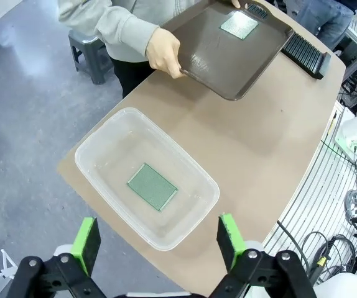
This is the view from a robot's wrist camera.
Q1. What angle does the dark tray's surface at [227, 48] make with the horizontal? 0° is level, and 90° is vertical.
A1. 7°

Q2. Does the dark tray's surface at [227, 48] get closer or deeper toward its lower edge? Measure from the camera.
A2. Closer

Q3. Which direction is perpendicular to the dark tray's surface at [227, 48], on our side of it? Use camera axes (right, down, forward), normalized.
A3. (-0.01, -0.33, -0.94)

